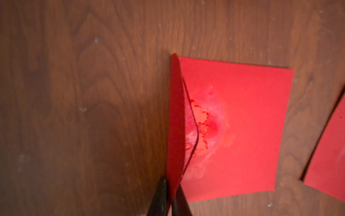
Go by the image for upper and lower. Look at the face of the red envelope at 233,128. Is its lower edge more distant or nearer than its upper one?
more distant
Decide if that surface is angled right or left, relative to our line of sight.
right
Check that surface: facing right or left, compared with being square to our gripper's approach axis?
right
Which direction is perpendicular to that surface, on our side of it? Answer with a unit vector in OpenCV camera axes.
x=0.26, y=0.10, z=-0.96
